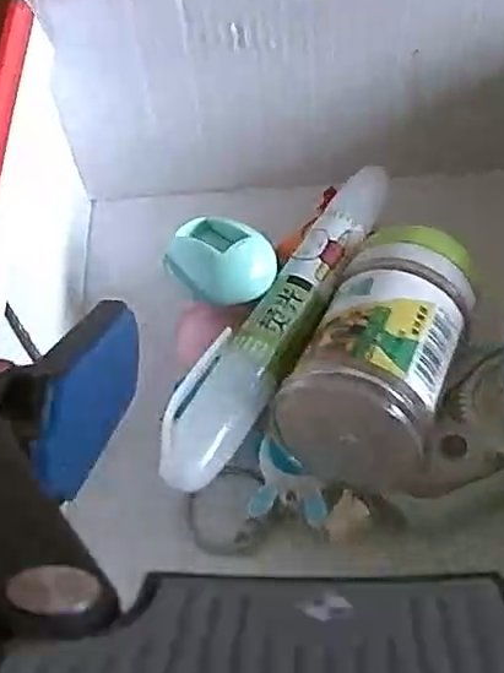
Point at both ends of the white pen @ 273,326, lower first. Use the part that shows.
164,483 and 380,167
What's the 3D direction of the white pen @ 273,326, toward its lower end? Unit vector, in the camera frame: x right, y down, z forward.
x=-0.49, y=0.70, z=-0.52
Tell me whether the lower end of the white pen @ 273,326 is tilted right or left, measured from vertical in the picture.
left
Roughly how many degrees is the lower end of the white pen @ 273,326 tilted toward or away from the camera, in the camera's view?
34 degrees toward the camera
